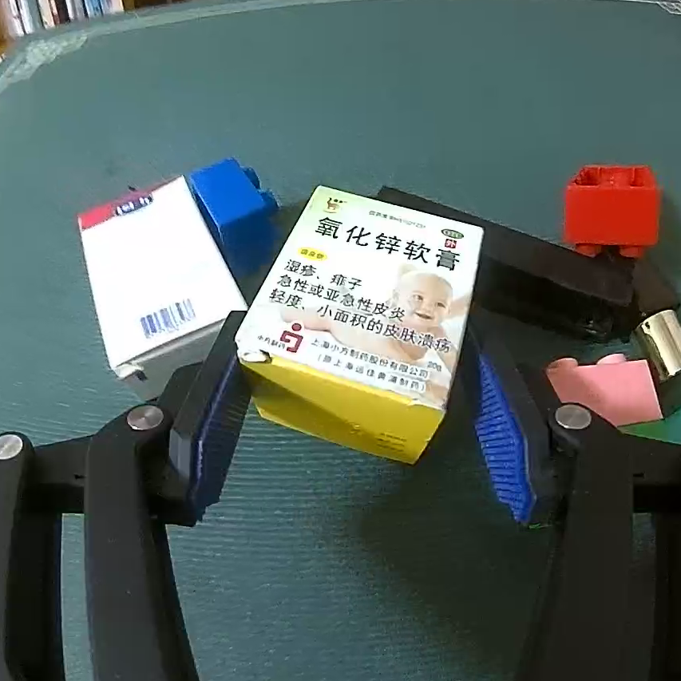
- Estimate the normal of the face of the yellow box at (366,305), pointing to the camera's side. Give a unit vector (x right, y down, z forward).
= [0.02, -0.45, -0.89]
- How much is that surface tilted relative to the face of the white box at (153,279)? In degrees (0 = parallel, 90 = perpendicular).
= 5 degrees.
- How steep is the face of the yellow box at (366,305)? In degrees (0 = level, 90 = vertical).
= 6 degrees.
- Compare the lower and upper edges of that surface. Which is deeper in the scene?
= The upper edge.
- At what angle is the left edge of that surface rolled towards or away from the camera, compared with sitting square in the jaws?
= Towards the camera by 1 degree.
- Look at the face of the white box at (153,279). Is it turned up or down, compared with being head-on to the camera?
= Up.
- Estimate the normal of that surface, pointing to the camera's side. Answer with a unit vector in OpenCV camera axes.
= [-0.06, -0.50, -0.87]
